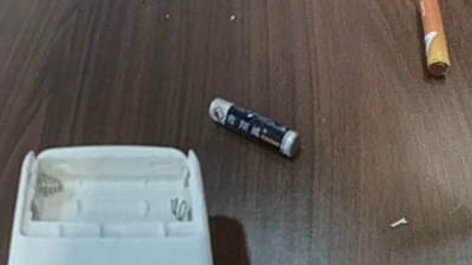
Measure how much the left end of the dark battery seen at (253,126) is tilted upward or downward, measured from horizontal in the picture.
upward by 23 deg
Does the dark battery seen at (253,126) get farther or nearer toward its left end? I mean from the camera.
farther
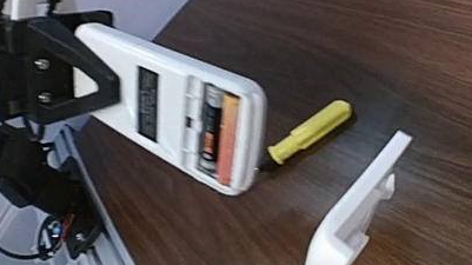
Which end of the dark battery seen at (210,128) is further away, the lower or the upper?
the lower end
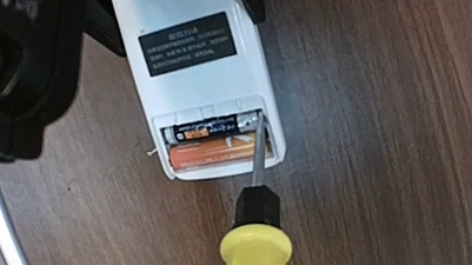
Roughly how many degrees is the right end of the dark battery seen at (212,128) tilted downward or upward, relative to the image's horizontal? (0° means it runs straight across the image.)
upward by 10 deg
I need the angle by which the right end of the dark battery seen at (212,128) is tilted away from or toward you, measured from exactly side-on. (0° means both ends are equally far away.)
toward me by 14 deg
